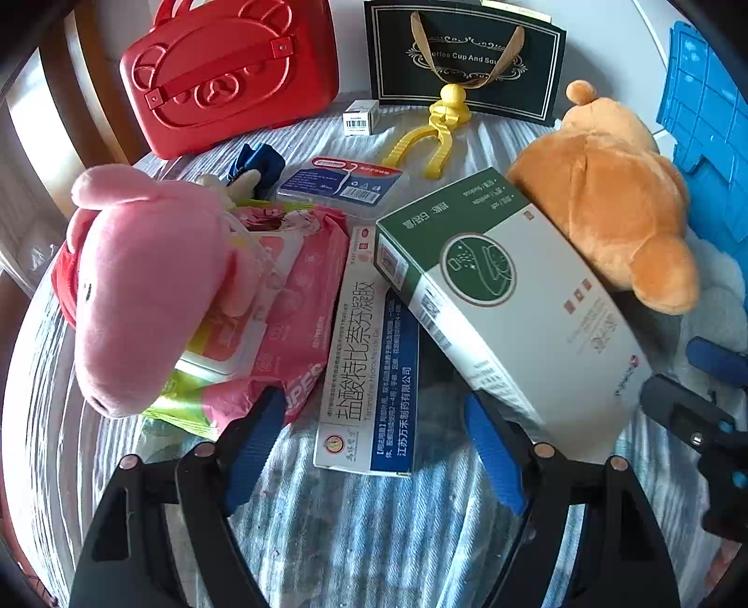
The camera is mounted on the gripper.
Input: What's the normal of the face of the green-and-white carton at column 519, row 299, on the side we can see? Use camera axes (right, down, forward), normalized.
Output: (0.05, -0.40, -0.92)
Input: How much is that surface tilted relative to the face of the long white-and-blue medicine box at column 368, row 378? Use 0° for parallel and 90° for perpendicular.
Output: 7°
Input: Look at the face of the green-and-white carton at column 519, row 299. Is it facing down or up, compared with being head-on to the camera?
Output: up
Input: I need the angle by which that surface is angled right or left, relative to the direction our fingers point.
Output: right by 2°
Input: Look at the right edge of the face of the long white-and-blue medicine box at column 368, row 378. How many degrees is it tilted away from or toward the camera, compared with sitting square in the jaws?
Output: toward by 2°
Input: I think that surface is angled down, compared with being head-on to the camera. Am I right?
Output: nope
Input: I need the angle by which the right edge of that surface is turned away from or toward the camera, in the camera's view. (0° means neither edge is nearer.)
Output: toward by 2°
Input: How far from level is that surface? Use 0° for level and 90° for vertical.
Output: 5°
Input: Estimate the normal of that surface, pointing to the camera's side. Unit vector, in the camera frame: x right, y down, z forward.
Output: (-0.02, -0.49, -0.87)
